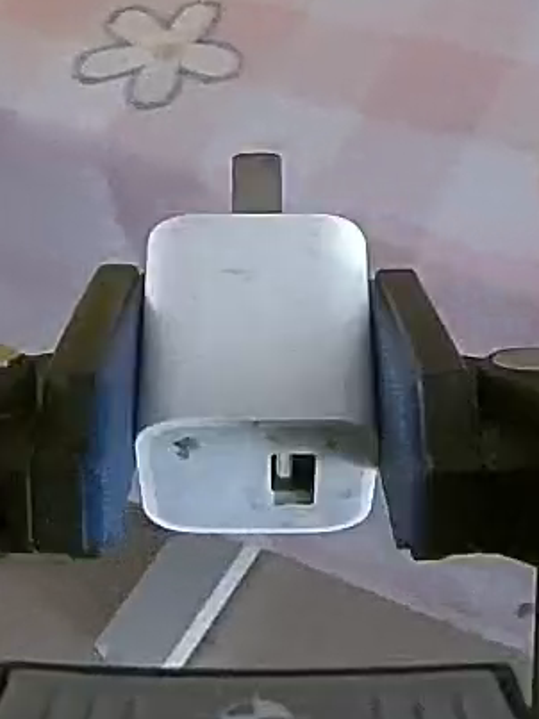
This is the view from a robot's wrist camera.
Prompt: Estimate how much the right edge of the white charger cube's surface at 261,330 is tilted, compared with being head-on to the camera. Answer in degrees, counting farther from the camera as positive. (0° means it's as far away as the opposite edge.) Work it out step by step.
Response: Normal (right, down, forward): x=0.02, y=-0.55, z=-0.83
Result: 1

